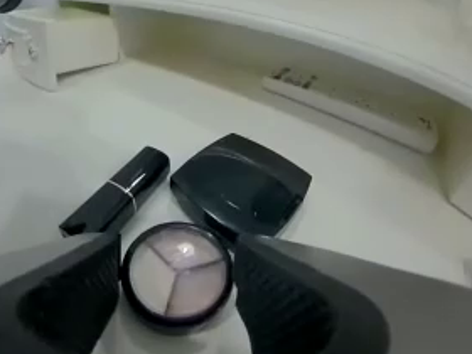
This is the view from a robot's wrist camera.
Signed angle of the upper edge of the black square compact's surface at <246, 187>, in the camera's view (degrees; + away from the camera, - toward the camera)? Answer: 37
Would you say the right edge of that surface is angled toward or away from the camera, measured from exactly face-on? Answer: Away.
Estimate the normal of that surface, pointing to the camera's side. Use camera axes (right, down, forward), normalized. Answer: (0.14, -0.62, -0.77)
